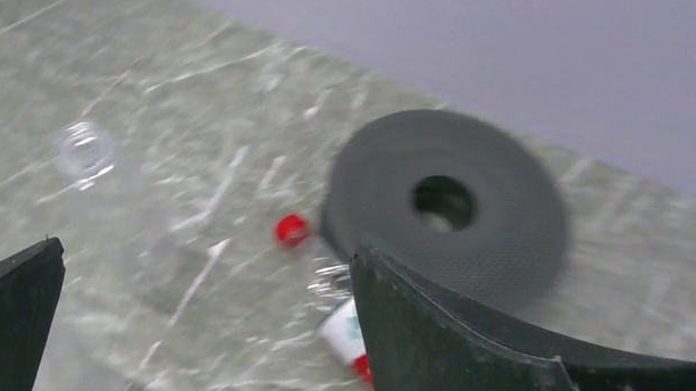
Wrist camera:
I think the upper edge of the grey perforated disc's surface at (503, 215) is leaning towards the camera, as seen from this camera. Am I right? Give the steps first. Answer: Normal (right, down, forward): x=0.16, y=-0.50, z=-0.85
Result: no
